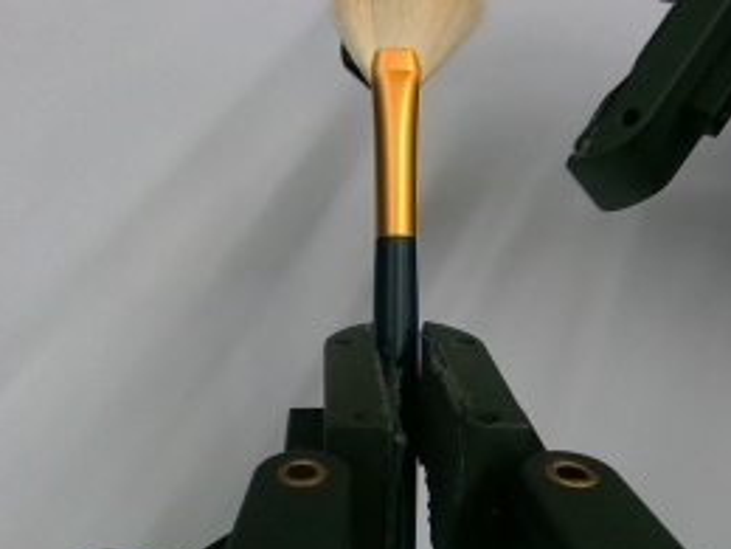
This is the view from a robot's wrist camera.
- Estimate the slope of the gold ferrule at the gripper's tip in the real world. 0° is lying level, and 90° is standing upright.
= 29°.
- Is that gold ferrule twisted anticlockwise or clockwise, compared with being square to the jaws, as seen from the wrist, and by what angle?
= 0°.
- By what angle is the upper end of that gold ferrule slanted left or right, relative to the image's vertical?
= 0°.
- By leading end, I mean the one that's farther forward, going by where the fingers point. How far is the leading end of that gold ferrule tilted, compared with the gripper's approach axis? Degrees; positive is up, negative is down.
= 71
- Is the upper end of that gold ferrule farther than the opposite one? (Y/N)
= Y
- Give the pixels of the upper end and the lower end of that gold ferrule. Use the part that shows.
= (395, 48) and (396, 235)
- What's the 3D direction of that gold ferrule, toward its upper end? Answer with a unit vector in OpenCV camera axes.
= (-0.01, -0.99, 0.13)
